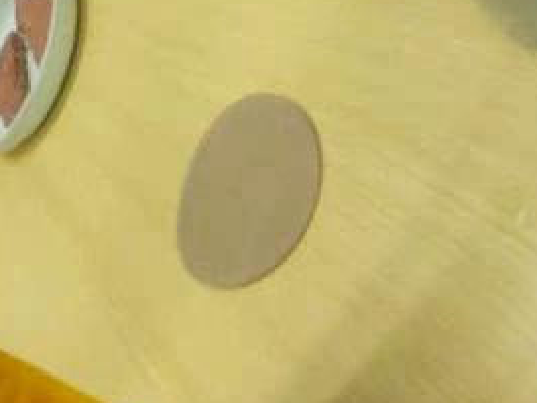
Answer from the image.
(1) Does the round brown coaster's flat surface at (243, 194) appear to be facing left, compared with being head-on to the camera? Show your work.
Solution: Normal (right, down, forward): x=-0.71, y=-0.17, z=-0.68
Result: yes
